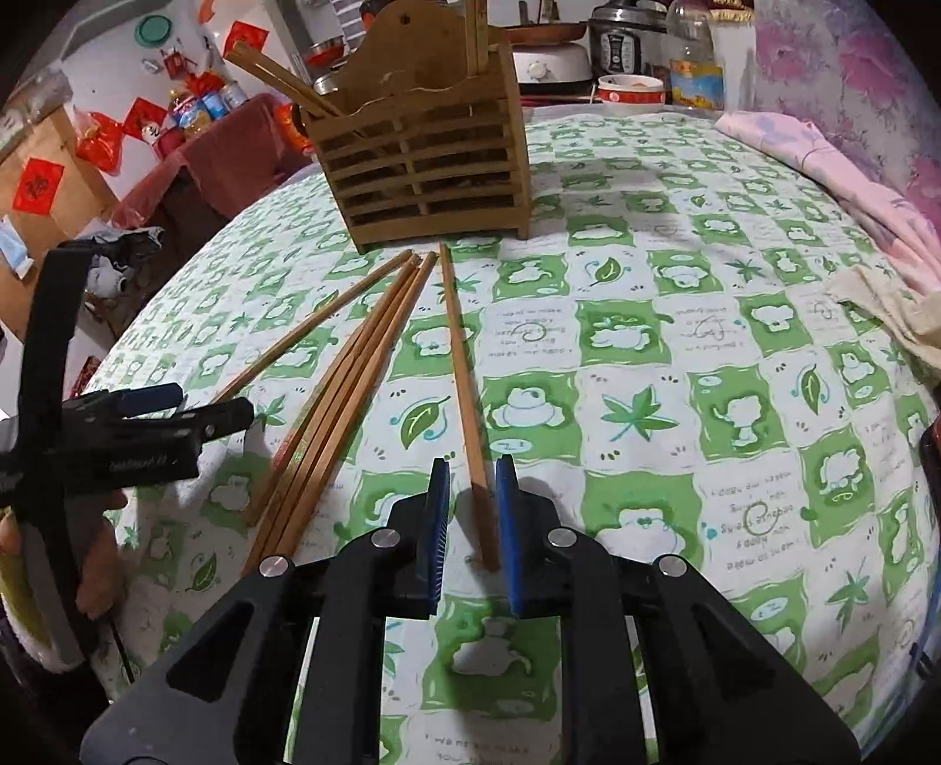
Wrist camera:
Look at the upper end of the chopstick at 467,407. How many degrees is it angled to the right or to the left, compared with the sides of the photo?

9 degrees left

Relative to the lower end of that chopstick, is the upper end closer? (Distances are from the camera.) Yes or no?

no

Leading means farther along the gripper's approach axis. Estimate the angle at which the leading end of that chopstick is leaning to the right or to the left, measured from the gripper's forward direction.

9 degrees left

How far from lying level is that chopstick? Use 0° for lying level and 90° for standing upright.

0 degrees

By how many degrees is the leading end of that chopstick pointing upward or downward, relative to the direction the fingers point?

34 degrees up

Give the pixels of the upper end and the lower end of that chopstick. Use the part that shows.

443,242 and 492,570

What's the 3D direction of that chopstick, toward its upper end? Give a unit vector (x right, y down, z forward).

x=-0.13, y=-0.76, z=0.64

